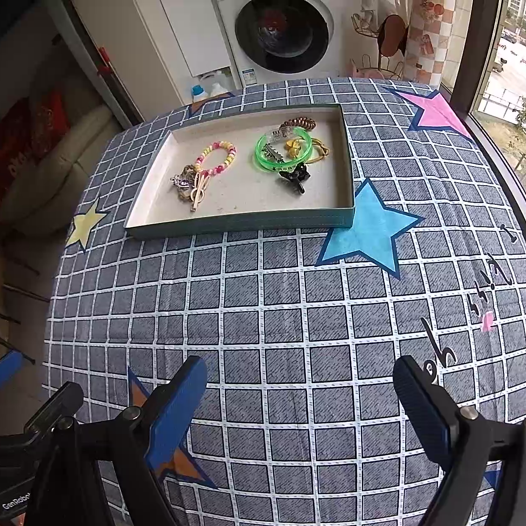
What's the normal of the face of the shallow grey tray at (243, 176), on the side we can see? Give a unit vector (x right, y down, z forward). (-0.24, -0.41, -0.88)
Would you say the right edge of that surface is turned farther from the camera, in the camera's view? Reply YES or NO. NO
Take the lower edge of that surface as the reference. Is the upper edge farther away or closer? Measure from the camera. farther away
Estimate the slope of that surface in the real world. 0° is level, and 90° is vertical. 0 degrees
